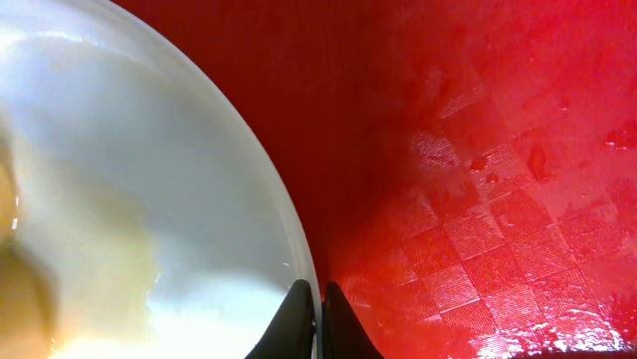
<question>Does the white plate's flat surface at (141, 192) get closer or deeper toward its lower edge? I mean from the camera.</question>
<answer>deeper</answer>
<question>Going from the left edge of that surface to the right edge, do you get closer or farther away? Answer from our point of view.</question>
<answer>closer</answer>
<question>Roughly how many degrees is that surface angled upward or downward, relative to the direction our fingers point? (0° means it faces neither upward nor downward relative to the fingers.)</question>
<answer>12 degrees upward</answer>
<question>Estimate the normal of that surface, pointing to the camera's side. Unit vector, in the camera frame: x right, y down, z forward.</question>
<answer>[-0.19, 0.21, -0.96]</answer>
